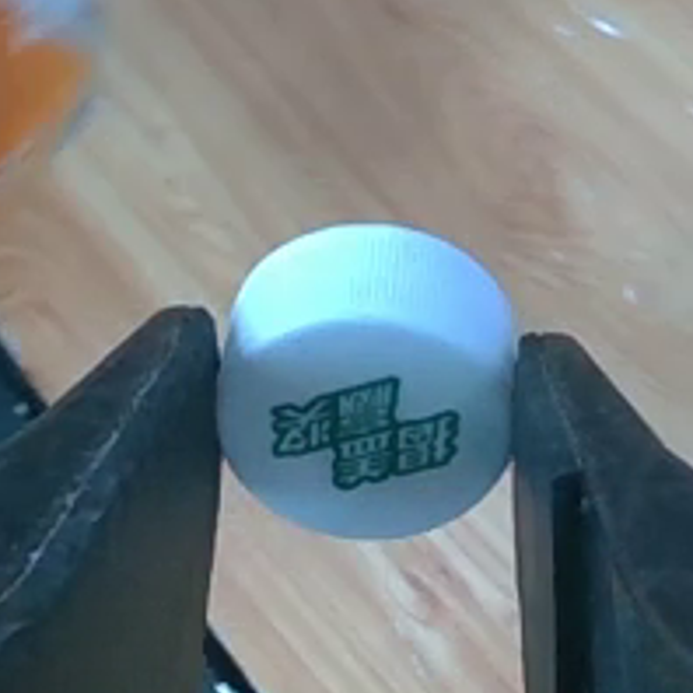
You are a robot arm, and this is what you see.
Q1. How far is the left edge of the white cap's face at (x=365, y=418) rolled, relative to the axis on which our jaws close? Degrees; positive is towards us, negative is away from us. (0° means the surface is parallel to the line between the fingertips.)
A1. 0

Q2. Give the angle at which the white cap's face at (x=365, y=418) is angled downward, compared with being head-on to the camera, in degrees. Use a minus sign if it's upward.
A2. 40

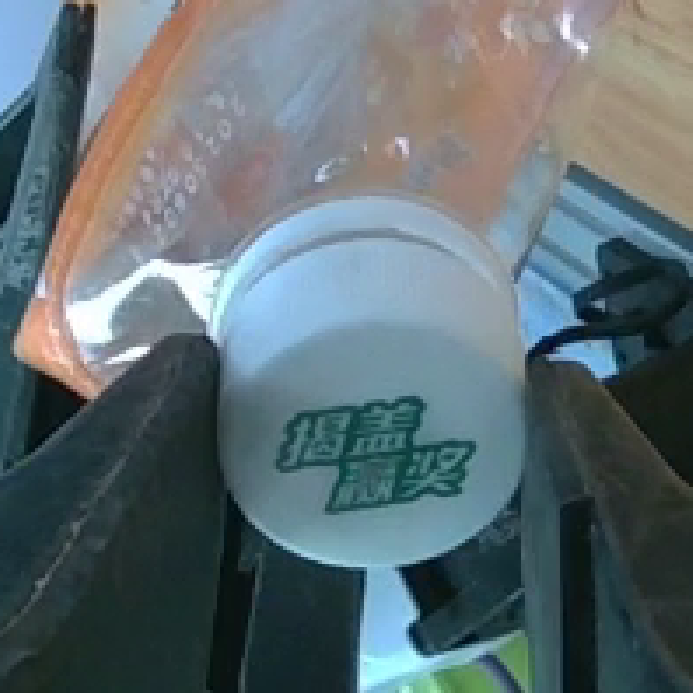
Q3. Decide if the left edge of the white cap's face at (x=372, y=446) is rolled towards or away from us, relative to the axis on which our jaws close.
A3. Towards

